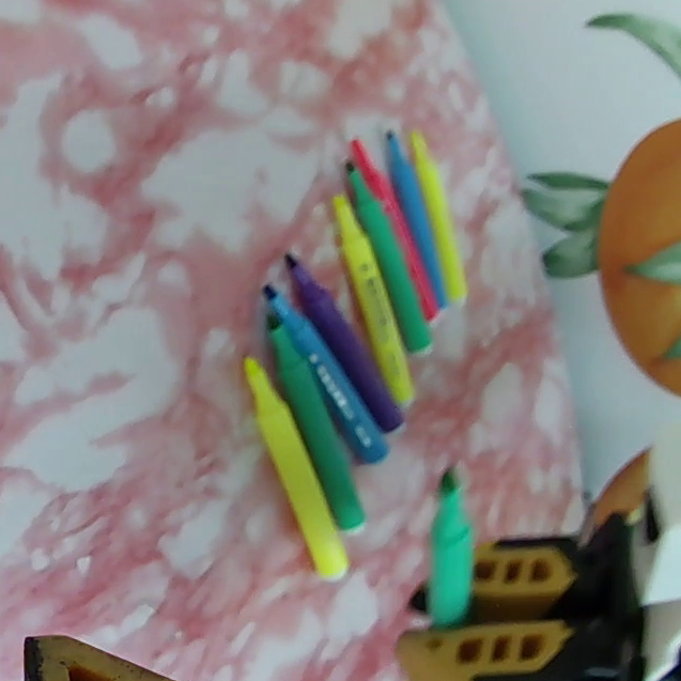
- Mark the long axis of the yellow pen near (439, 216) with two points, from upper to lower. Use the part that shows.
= (414, 132) and (460, 301)
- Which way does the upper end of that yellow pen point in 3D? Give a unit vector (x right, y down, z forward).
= (-0.20, -0.98, 0.05)
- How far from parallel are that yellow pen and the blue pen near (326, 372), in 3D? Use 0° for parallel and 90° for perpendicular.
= 36°
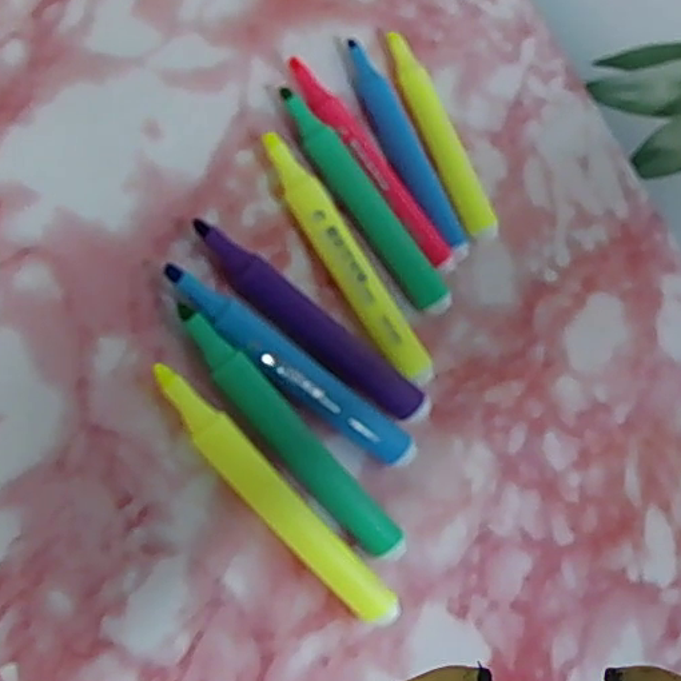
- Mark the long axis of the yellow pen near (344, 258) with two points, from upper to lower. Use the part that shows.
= (268, 132) and (423, 383)
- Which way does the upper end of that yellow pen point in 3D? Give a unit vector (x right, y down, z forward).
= (-0.54, -0.84, -0.07)
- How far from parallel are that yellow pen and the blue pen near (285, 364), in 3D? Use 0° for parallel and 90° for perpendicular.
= 25°
